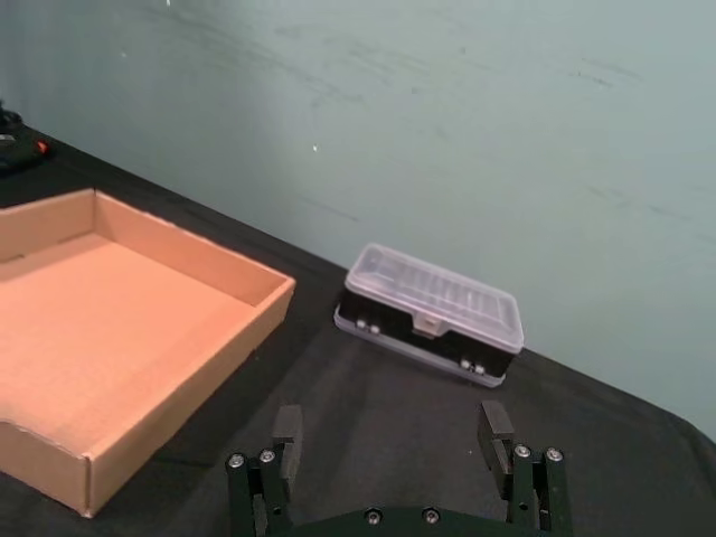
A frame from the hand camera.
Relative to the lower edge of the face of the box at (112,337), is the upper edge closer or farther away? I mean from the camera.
Farther away.
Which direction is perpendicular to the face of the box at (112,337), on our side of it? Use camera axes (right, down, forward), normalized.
x=0.30, y=-0.84, z=-0.44
